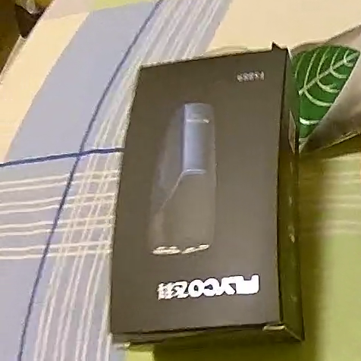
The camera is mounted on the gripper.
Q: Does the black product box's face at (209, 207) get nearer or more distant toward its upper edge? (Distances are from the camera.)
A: more distant
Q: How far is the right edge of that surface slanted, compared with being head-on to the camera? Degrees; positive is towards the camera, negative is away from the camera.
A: 20
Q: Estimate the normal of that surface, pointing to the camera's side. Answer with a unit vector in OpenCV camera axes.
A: x=-0.35, y=-0.42, z=-0.83
